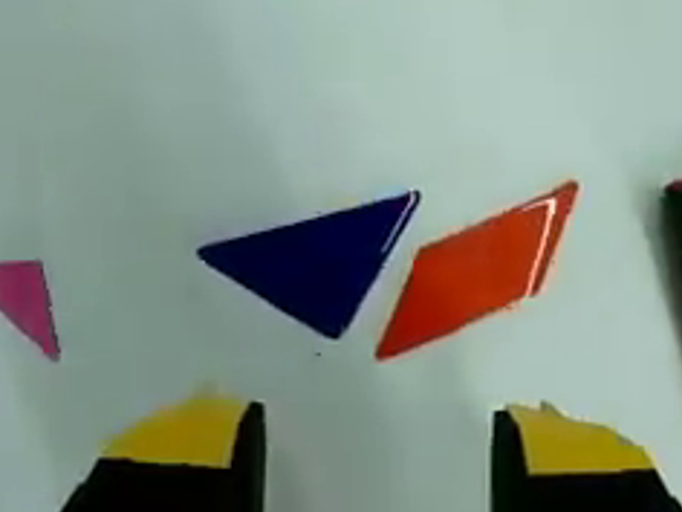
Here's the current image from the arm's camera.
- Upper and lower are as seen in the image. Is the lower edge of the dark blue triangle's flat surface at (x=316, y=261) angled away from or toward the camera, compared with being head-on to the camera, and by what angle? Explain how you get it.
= Normal (right, down, forward): (-0.09, 0.05, -0.99)
Result: 4° away from the camera.
